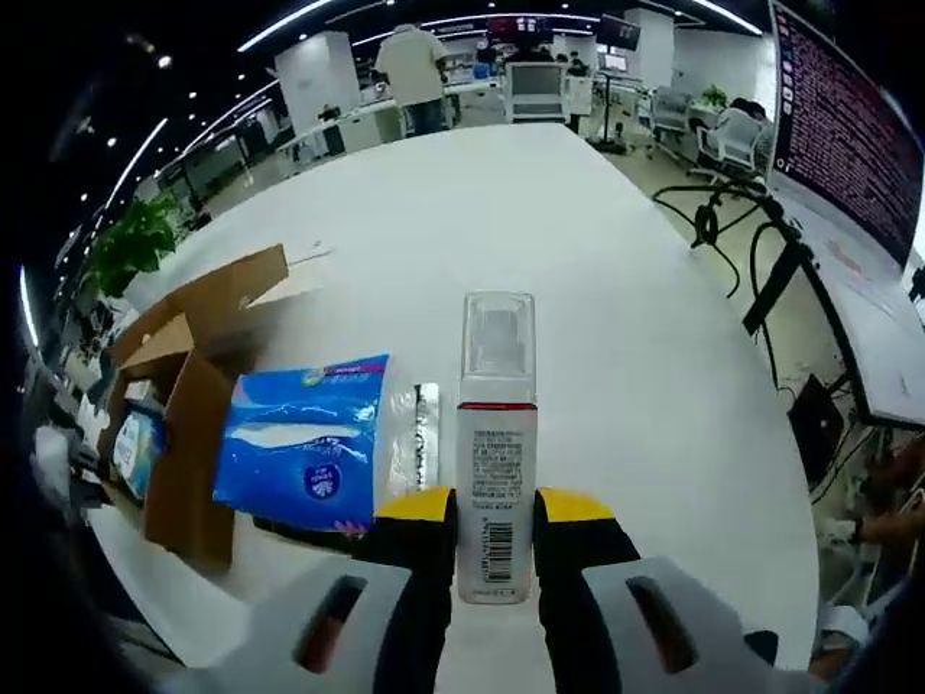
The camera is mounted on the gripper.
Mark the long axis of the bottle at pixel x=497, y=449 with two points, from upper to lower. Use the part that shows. x=499, y=292 and x=492, y=603
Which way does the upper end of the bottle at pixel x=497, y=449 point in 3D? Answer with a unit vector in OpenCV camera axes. x=0.04, y=-0.98, z=0.20
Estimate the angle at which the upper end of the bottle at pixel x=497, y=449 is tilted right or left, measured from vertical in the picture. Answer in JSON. {"direction": "right", "degrees": 1}
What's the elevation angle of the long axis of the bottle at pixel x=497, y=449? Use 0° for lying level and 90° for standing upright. 25°.
